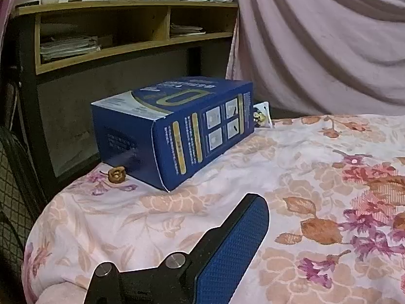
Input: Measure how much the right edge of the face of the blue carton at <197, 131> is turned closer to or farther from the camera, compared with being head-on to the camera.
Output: 49 degrees farther
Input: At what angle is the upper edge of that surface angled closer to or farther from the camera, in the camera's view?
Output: 9 degrees closer
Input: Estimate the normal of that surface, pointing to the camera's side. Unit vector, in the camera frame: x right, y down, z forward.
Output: x=0.76, y=0.13, z=-0.64
